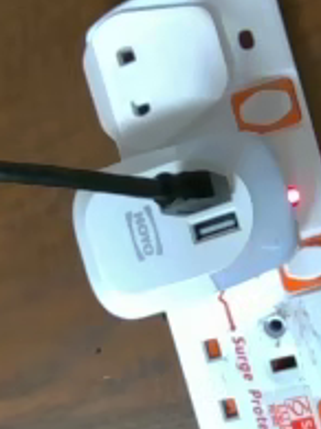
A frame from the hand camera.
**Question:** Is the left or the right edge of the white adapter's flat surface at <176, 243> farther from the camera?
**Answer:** Left.

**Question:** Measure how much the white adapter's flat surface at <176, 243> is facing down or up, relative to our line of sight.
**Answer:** 3° down.

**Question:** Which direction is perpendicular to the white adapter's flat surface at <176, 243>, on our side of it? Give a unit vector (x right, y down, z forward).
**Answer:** x=-0.19, y=0.01, z=-0.98

